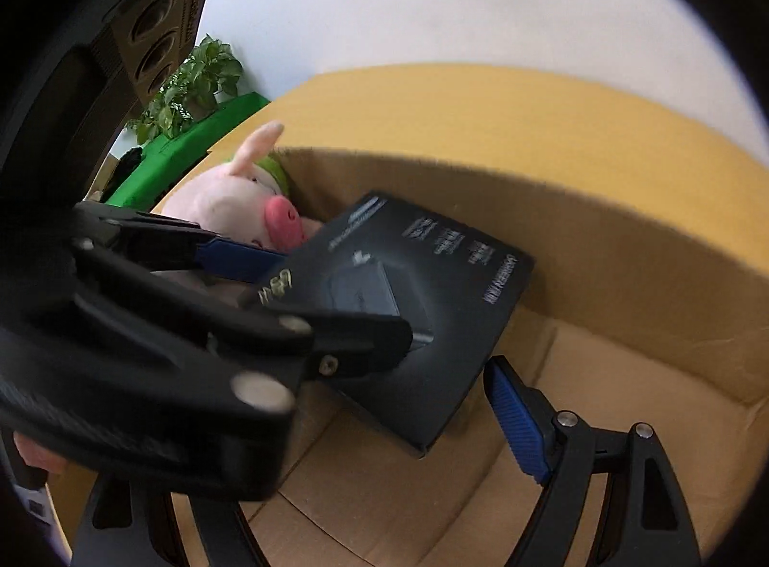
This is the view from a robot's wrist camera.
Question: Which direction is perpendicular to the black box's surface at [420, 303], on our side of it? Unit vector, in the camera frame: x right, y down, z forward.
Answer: [-0.07, -0.62, -0.78]

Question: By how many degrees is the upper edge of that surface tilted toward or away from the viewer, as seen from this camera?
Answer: 34° away from the viewer

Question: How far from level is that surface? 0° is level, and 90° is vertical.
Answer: 11°

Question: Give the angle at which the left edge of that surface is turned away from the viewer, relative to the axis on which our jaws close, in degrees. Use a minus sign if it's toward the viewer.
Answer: 4

